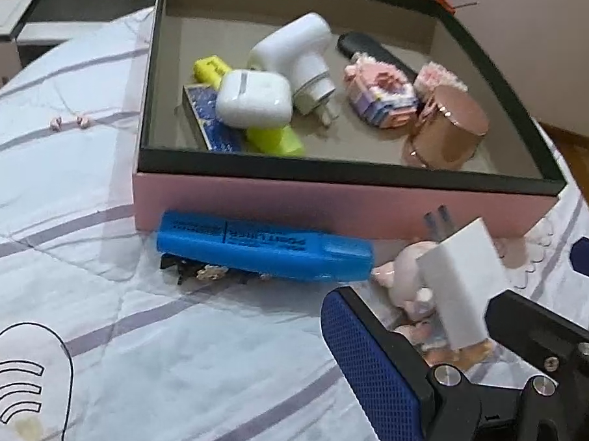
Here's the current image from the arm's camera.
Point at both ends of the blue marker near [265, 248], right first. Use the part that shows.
[372, 266] and [158, 227]

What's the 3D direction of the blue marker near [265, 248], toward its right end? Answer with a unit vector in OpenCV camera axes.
x=0.97, y=0.18, z=0.16

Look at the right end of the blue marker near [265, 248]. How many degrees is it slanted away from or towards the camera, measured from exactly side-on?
6° away from the camera

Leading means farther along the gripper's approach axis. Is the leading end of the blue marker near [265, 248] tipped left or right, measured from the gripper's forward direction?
left

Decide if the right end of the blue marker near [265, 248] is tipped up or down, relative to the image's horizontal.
down

